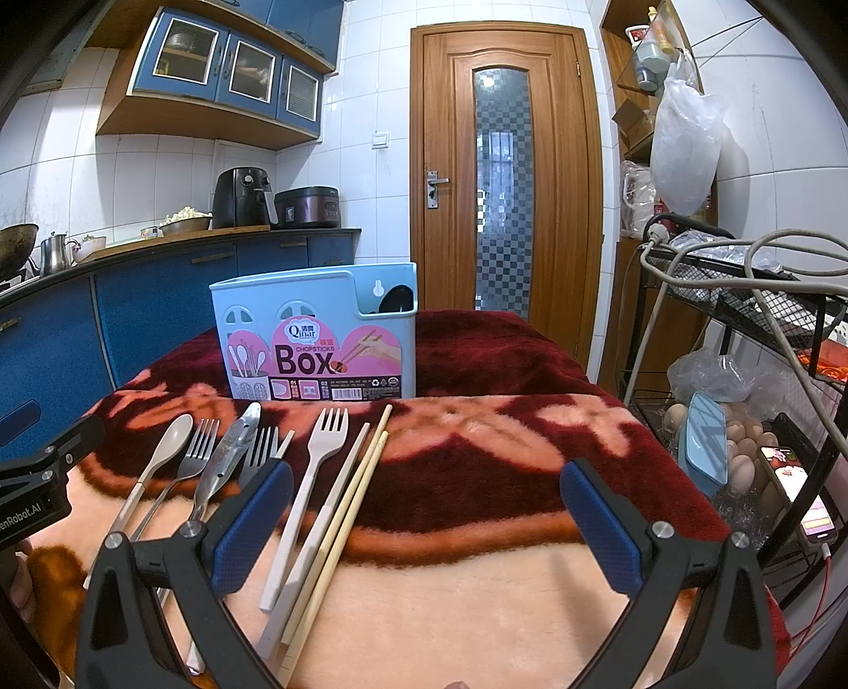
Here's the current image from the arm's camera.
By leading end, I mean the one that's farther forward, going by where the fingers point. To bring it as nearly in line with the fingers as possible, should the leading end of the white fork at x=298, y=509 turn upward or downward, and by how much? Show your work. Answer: Ends: upper x=338, y=405; lower x=265, y=611
Axis, lower to upper (right, down, forward): [-0.02, -0.33, 0.94]
Fingers: [0.00, -0.19, 0.98]
Result: turn it downward by 9°
